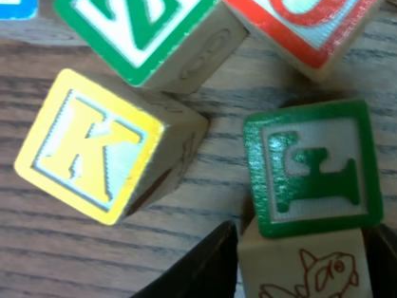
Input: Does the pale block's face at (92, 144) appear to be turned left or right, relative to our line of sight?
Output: left
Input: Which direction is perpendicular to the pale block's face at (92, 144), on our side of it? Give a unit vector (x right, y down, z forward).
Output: [-0.36, 0.12, -0.92]
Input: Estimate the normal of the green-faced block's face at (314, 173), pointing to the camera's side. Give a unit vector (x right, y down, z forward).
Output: [-0.36, 0.11, -0.93]
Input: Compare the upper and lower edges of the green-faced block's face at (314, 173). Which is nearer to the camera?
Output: upper
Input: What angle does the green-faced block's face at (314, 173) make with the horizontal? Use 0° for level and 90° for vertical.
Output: 1 degree
